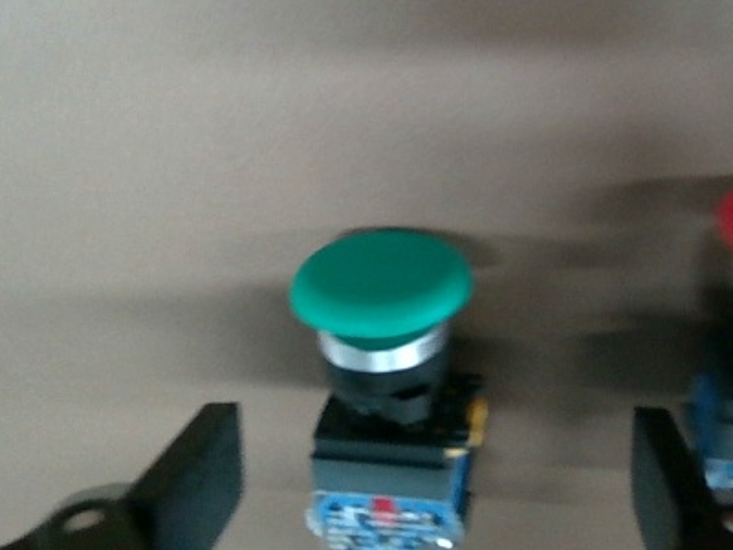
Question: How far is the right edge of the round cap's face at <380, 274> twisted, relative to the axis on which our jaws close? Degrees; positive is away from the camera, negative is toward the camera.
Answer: 1

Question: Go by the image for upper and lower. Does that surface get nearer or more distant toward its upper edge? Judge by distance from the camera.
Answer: More distant

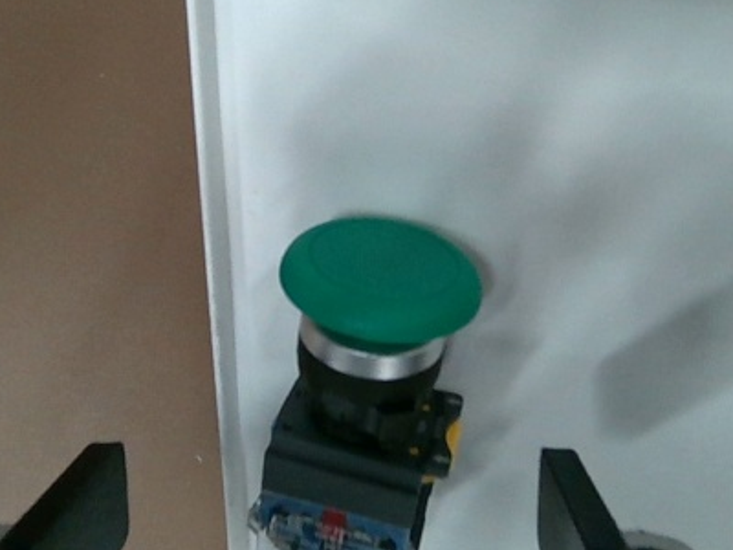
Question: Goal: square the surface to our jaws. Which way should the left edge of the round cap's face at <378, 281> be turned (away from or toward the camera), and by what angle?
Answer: Turn it away from the camera by 7 degrees

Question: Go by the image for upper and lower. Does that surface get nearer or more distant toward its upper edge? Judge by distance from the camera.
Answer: More distant

